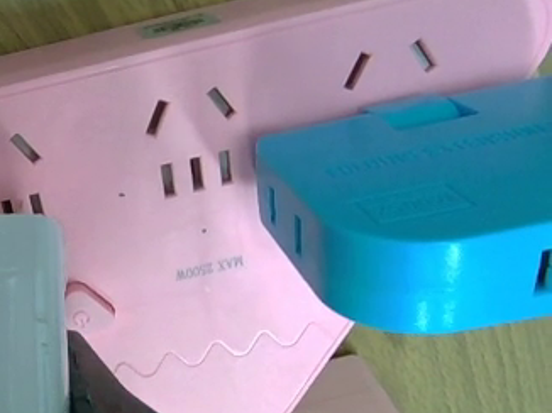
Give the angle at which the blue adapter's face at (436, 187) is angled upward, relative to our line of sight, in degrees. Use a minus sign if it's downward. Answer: 62
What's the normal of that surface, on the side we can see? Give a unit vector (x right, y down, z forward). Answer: (-0.02, -0.87, -0.49)
